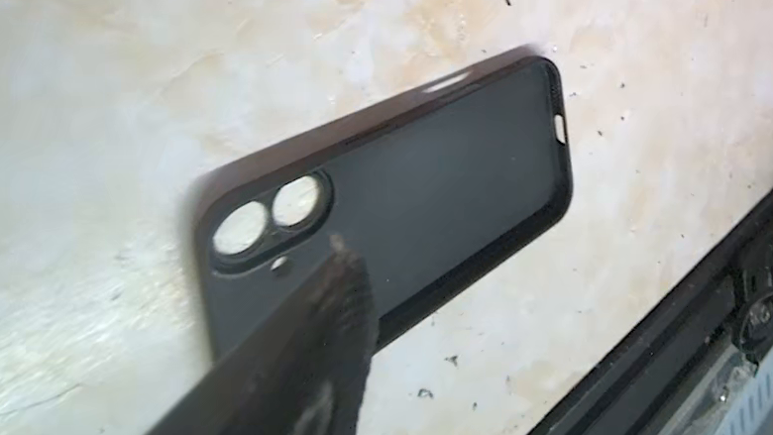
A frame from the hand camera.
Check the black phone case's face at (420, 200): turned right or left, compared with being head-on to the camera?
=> Right
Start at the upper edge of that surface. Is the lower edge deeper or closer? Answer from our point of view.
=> Deeper
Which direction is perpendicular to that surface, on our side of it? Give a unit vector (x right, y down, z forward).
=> [0.51, 0.32, -0.80]
